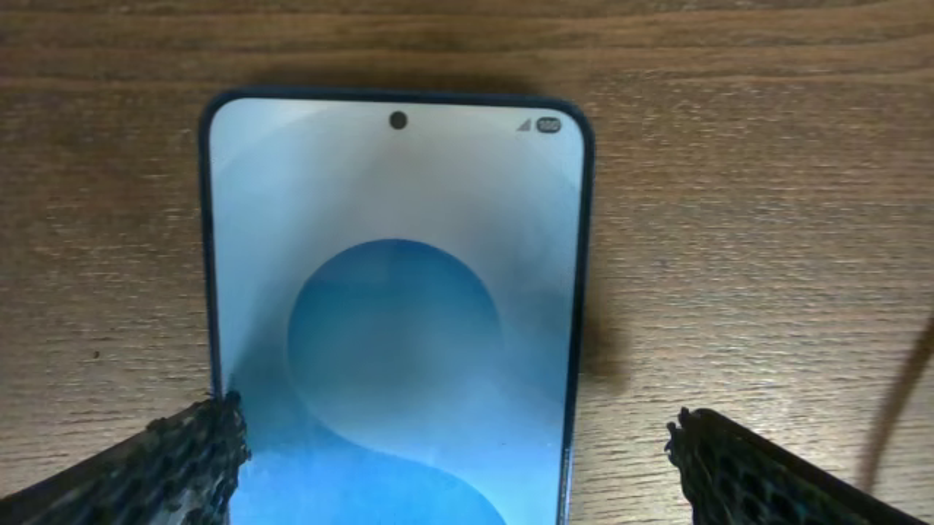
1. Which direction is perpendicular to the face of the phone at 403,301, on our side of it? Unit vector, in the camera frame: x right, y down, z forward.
[0.06, 0.14, -0.99]
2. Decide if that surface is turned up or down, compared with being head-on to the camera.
down
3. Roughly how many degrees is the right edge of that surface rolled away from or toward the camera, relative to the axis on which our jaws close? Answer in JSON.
{"direction": "away", "degrees": 4}
